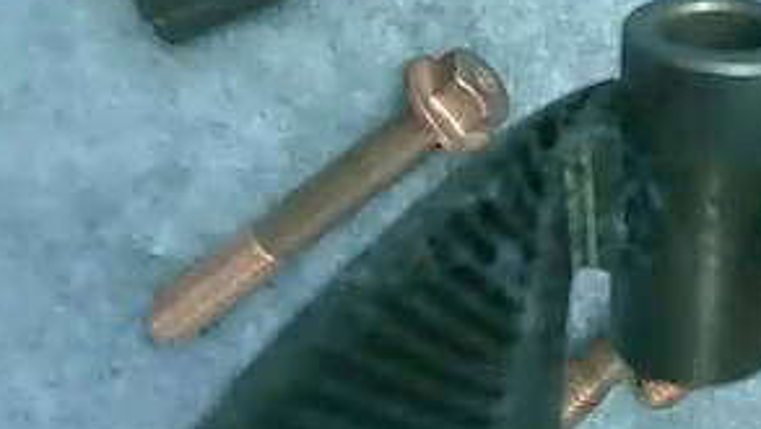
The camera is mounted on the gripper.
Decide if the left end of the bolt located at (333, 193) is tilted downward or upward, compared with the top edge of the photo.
down

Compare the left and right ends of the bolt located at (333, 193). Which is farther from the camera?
left

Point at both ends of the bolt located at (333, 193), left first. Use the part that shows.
(151, 333) and (493, 70)

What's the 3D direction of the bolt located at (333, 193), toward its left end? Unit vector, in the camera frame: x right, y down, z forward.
(-0.68, 0.52, 0.52)

